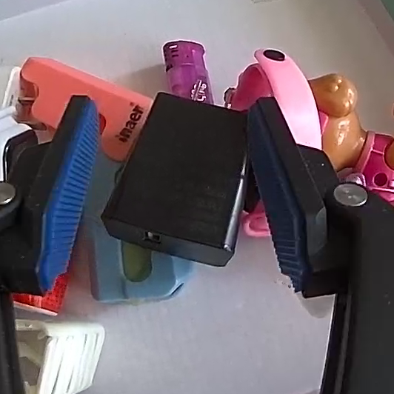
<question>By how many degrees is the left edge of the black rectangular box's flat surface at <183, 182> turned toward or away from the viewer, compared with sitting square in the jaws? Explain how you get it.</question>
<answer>Normal (right, down, forward): (0.02, -0.32, -0.95)
Line between the fingertips: (1.00, -0.01, 0.07)
Result: 2° away from the viewer</answer>
